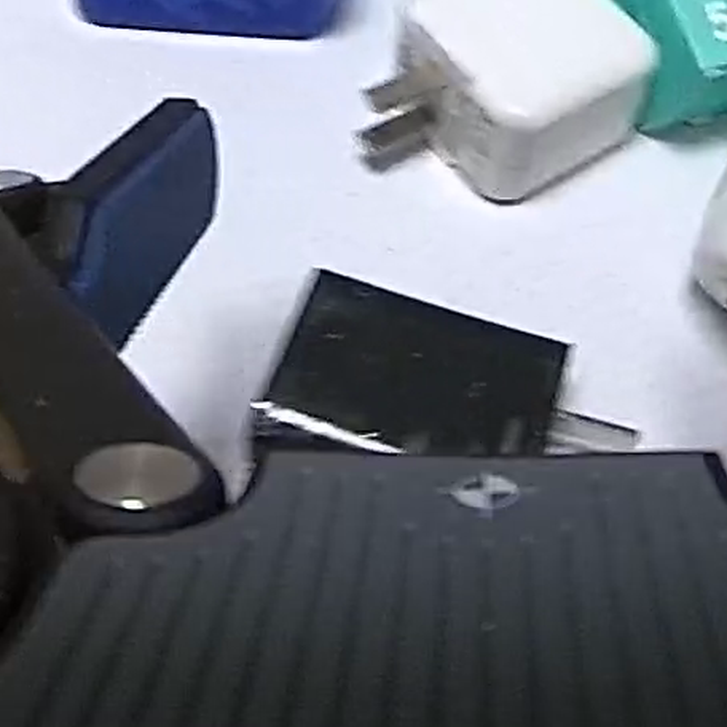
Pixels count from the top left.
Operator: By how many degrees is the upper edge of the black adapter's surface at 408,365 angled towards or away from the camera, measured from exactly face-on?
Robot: Away by 26 deg
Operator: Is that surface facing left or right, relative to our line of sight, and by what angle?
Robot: Right by 5 deg
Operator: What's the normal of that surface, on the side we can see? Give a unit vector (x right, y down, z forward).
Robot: [0.05, -0.45, -0.89]
